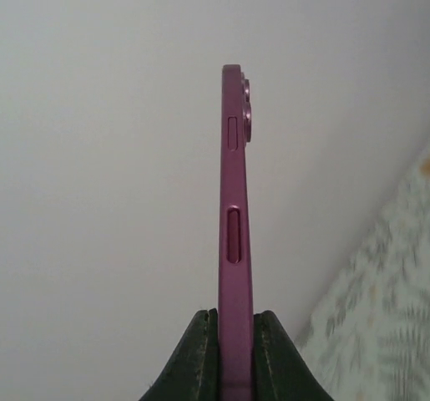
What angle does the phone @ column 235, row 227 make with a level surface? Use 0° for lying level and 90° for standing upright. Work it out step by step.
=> Ends: upper column 234, row 64; lower column 235, row 400
Axis, lower to upper (right, down, forward): (0.03, -0.78, 0.62)
Up: (-0.81, -0.48, -0.33)
Result: 9°
